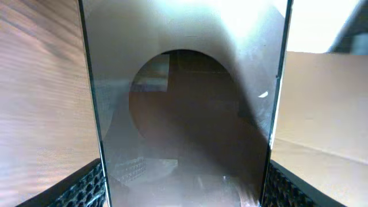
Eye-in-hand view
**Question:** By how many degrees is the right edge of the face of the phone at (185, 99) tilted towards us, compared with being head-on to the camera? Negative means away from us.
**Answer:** 1

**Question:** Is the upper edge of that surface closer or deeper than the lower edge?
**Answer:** closer

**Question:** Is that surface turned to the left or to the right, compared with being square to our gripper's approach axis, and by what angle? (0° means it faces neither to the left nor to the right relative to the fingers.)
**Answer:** 1 degree left

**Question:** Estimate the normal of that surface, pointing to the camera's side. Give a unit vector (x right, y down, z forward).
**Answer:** [-0.03, 0.29, -0.96]

